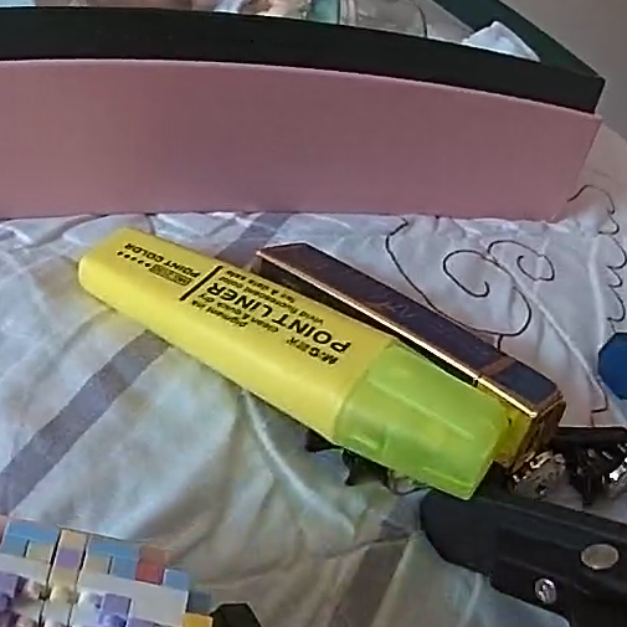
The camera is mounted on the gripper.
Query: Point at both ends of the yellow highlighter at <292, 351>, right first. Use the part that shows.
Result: <489, 470> and <88, 244>
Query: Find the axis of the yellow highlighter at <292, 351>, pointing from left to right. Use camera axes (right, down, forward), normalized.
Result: [0.82, 0.41, -0.39]
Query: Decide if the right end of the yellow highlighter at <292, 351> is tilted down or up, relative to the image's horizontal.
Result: down
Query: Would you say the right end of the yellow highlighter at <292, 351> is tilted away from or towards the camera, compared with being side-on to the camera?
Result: towards
